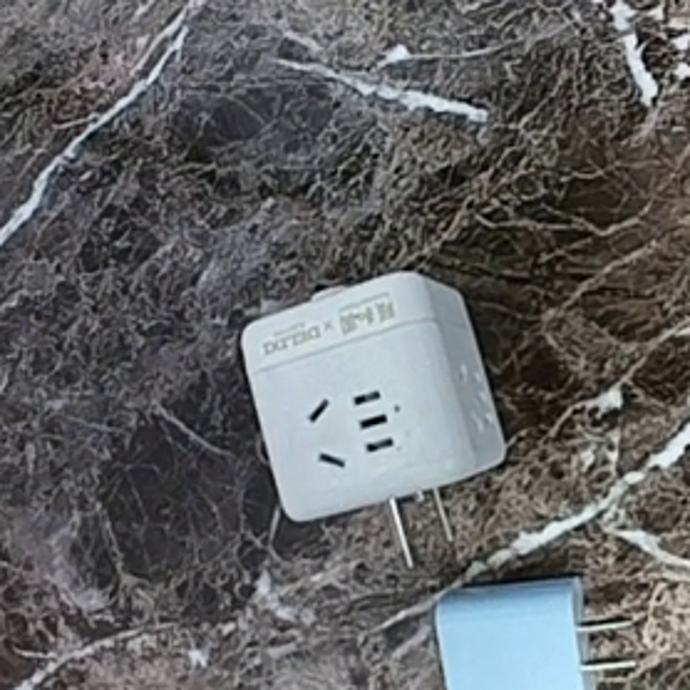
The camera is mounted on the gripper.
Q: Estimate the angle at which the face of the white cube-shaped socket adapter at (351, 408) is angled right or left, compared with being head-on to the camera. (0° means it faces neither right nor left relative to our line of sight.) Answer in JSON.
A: {"direction": "left", "degrees": 22}
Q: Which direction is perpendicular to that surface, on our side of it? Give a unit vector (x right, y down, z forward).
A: [-0.38, -0.03, -0.92]
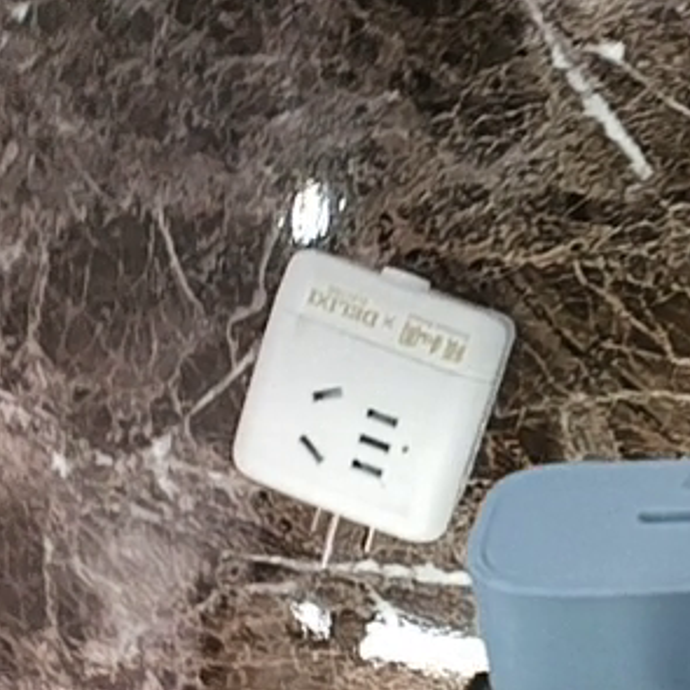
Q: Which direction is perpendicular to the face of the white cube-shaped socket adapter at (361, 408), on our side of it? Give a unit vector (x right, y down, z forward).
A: [-0.28, 0.04, -0.96]
